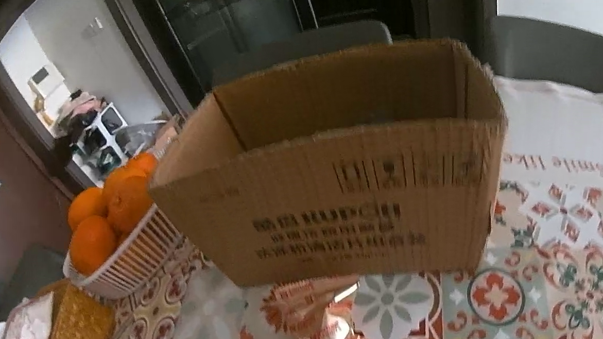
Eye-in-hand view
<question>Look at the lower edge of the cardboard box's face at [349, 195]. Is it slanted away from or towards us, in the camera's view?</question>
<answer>Away</answer>
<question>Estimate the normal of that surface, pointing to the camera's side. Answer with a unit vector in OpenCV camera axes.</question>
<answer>[-0.16, 0.66, -0.73]</answer>
